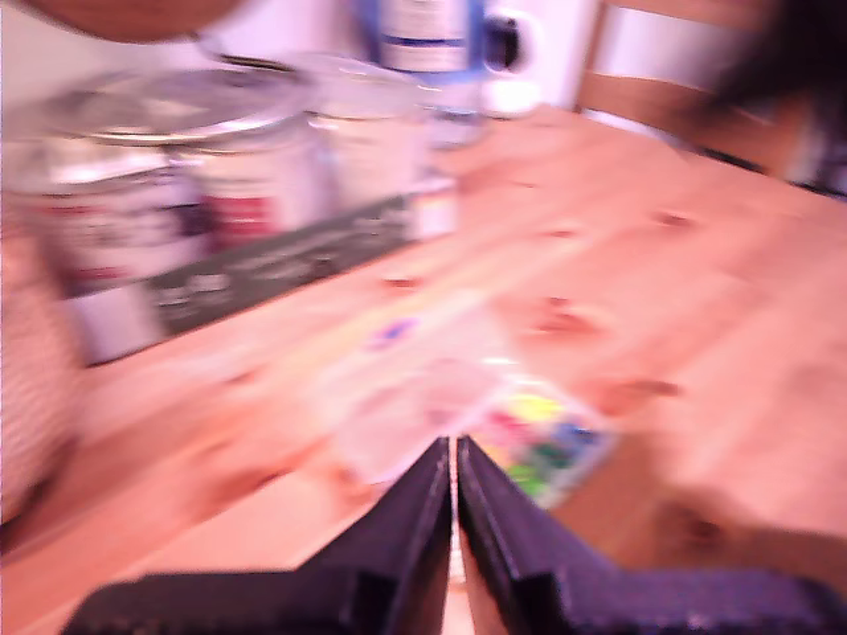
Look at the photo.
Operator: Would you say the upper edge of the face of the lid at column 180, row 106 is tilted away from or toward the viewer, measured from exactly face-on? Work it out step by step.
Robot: Normal (right, down, forward): [-0.02, -0.81, -0.58]
Result: Away from the viewer.
